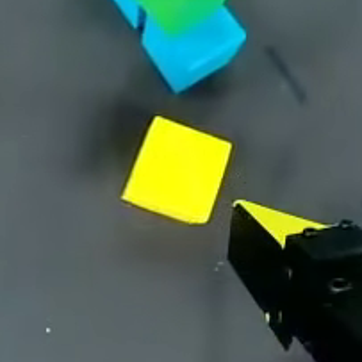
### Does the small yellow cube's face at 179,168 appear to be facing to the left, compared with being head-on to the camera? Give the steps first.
Normal (right, down, forward): x=0.18, y=-0.06, z=-0.98
Result: no

